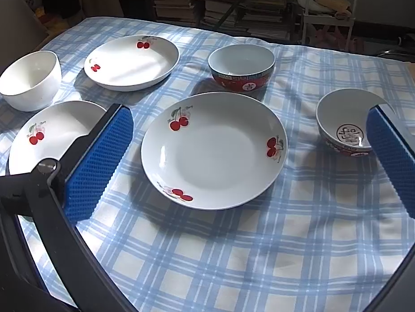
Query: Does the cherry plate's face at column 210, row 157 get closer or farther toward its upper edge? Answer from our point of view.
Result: farther
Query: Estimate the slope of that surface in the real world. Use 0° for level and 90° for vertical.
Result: 2 degrees
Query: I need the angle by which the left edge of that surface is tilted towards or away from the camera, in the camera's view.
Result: 7 degrees away from the camera
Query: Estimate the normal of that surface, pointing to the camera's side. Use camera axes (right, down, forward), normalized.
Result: [-0.11, -0.55, -0.83]
